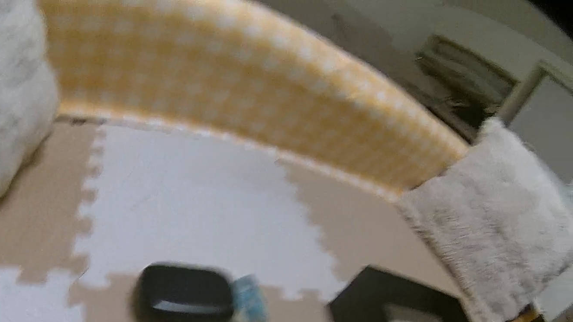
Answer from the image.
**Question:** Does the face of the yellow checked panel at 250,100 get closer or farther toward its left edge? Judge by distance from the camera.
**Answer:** Closer.

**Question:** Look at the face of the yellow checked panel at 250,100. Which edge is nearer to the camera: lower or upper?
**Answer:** The upper edge.

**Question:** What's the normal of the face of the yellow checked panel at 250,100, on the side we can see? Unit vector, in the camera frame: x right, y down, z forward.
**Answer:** x=0.16, y=0.72, z=-0.67

